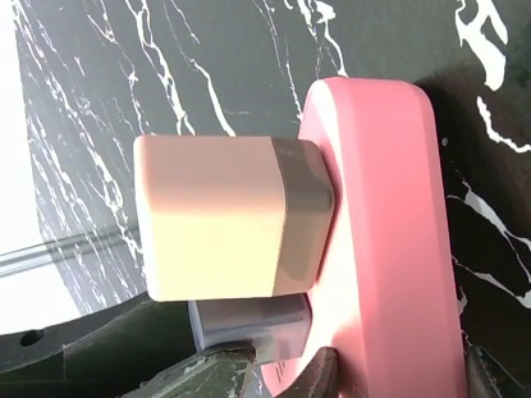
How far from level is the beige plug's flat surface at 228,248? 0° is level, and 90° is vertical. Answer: 67 deg.
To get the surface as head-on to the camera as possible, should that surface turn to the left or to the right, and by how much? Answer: Turn it left by 7 deg.
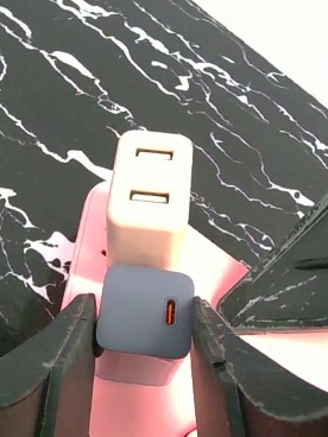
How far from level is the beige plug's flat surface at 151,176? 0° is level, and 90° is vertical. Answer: 21 deg.
